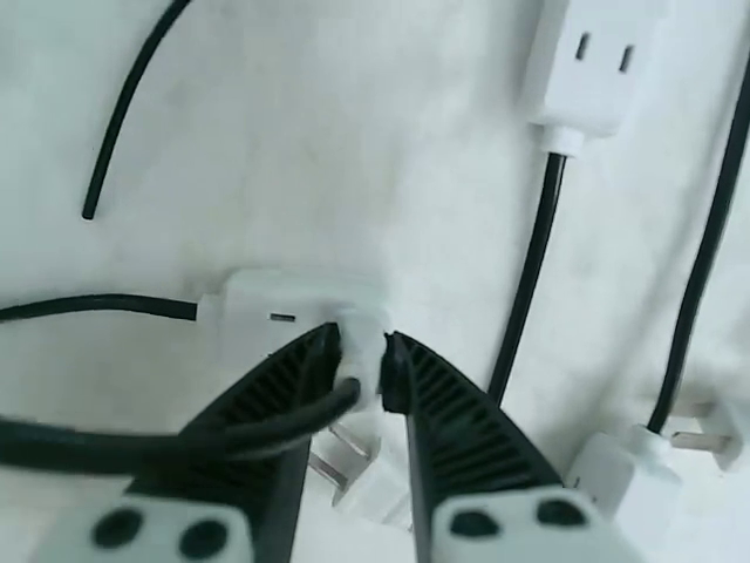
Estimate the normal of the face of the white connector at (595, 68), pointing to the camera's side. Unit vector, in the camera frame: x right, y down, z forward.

x=0.01, y=0.24, z=-0.97

